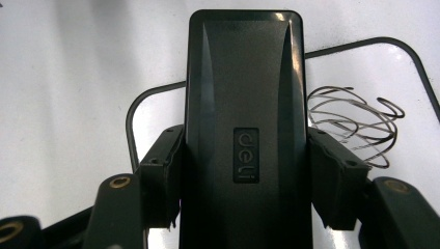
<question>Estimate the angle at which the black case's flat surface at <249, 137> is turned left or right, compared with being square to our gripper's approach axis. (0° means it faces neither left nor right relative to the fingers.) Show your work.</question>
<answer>Normal (right, down, forward): [-0.03, -0.16, -0.99]
Fingers: [-0.01, -0.31, 0.95]
Result: left by 2 deg</answer>
